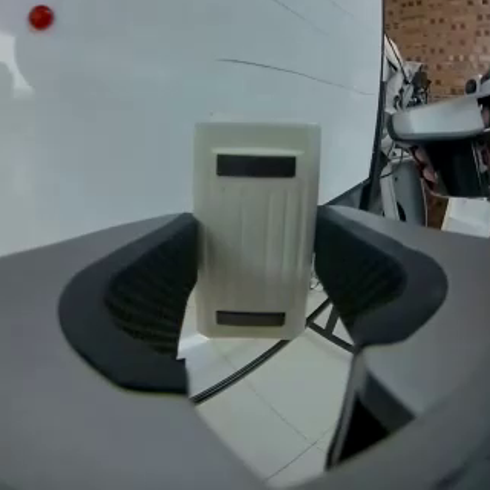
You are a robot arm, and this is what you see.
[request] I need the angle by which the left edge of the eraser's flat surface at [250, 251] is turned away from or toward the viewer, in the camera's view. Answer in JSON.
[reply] {"direction": "none", "degrees": 0}
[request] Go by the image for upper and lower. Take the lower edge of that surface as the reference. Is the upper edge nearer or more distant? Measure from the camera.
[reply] nearer
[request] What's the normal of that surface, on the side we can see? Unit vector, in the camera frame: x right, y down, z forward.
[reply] (-0.02, 0.52, -0.86)
